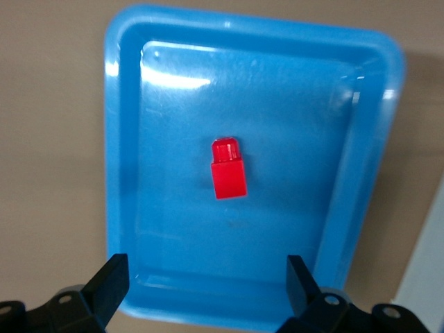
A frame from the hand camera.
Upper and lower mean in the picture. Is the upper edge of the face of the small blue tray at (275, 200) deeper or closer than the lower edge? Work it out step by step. Normal (right, down, forward): [-0.04, 0.28, -0.96]
Result: closer
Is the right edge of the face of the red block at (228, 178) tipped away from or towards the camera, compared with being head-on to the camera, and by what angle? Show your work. Normal (right, down, forward): [-0.04, 0.20, -0.98]
Result: 1° towards the camera
